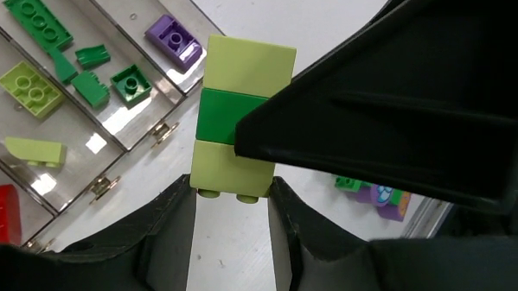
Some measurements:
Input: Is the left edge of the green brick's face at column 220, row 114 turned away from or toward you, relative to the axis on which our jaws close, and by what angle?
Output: 0°.
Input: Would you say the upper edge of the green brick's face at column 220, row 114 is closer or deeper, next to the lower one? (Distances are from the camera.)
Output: Closer.
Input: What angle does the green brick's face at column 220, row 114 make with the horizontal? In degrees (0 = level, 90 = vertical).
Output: 28°.
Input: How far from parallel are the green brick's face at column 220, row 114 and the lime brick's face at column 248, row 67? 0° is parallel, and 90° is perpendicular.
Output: 4°.
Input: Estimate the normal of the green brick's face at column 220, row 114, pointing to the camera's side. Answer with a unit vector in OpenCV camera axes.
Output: [0.04, 0.25, -0.97]
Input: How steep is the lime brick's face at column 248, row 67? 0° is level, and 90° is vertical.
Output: 25°.
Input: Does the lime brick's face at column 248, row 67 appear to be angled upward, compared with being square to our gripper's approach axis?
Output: Yes.
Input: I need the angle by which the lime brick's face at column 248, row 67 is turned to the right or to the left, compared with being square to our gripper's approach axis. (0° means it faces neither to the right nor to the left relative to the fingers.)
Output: 2° right.
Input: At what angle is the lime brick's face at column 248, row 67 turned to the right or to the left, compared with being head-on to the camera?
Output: 2° right.
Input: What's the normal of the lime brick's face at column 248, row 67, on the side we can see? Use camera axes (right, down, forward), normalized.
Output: [0.07, 0.20, -0.98]
